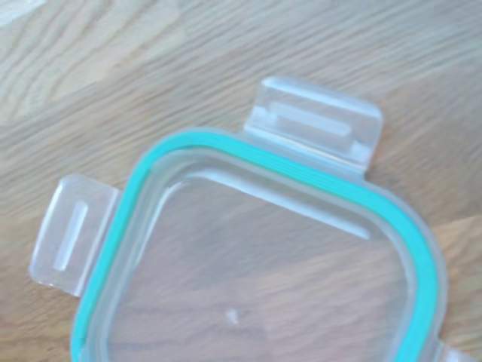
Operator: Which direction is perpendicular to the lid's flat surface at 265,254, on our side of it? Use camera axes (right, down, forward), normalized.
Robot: x=-0.35, y=-0.10, z=-0.93
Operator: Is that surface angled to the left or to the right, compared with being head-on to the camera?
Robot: Left
